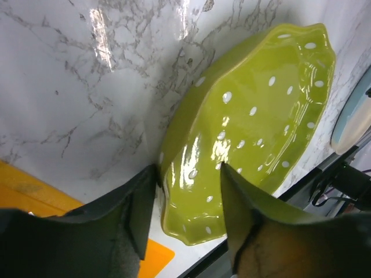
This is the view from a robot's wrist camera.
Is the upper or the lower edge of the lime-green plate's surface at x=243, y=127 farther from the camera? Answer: lower
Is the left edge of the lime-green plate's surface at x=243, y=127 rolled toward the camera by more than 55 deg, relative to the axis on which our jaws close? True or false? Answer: false
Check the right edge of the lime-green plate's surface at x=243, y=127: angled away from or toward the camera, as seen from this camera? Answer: away
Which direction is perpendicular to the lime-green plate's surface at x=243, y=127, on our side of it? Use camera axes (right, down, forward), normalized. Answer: (0.58, 0.49, -0.65)
